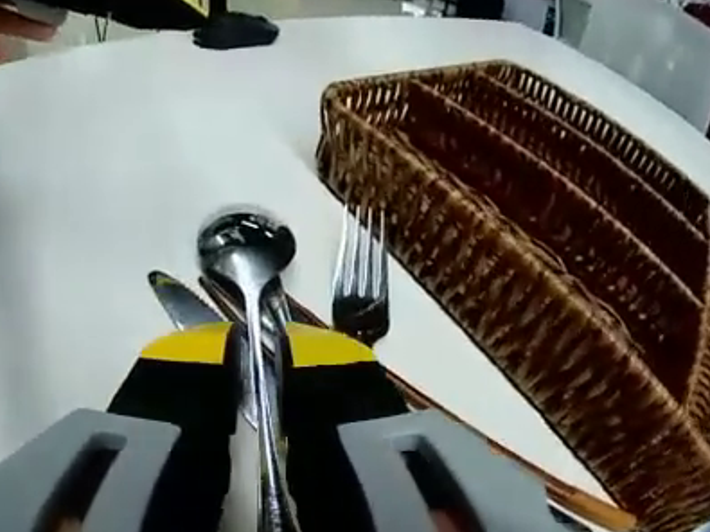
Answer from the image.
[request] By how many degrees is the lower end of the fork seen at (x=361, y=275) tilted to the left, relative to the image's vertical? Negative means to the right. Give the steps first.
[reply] Ends: lower (x=361, y=344); upper (x=359, y=205)
Result: -1
